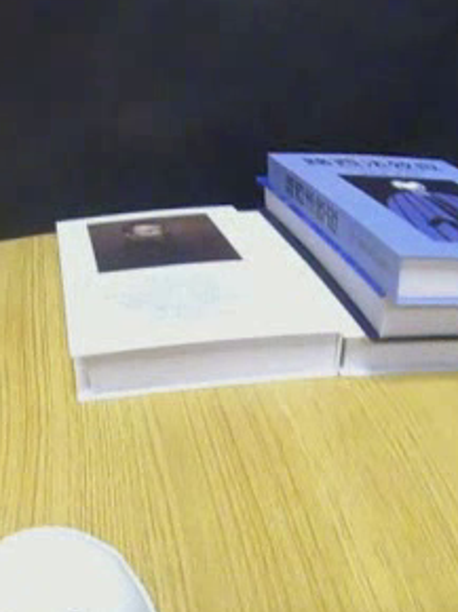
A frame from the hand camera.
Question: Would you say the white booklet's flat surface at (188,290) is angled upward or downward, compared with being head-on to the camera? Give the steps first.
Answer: Normal (right, down, forward): x=-0.02, y=-0.89, z=-0.47
Result: up

